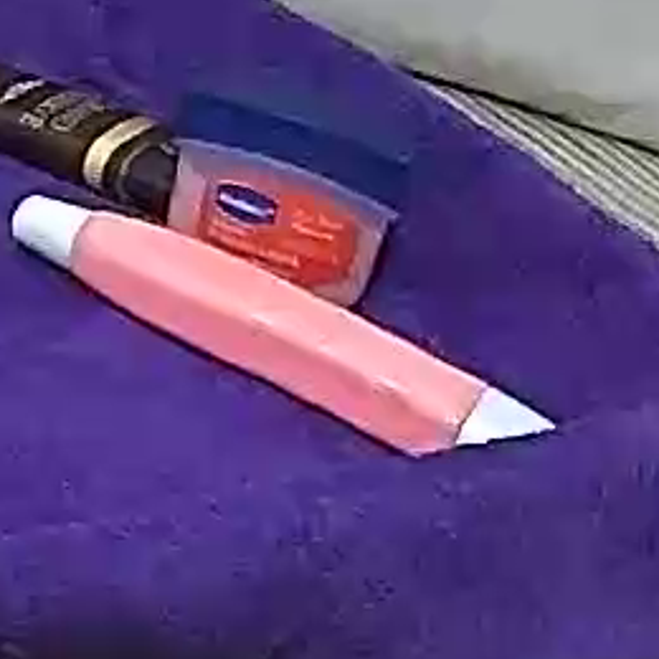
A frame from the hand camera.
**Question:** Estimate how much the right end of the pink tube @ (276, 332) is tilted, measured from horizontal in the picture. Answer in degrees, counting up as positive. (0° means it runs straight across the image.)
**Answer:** -25

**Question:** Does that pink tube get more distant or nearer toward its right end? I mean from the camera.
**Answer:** Nearer.

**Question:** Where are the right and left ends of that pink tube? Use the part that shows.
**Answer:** (531, 463) and (12, 220)

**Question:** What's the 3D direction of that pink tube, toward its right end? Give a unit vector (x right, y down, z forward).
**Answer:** (0.89, 0.40, -0.20)

